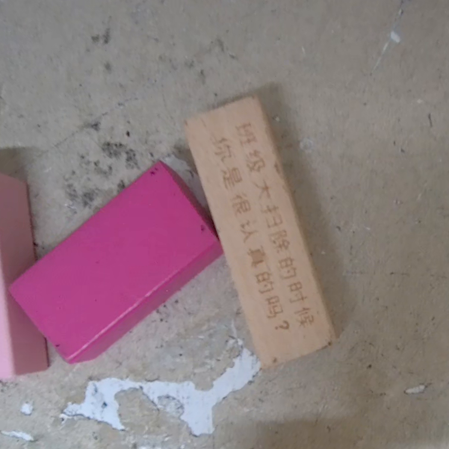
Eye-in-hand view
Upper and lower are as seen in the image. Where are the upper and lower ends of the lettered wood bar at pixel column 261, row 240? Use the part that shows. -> column 219, row 103 and column 296, row 358
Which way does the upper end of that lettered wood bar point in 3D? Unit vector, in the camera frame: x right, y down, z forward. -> x=-0.27, y=-0.93, z=0.25
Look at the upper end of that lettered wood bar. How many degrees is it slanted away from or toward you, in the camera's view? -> 12 degrees away from me
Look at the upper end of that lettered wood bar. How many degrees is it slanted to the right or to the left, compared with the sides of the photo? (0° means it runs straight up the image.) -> 17 degrees to the left
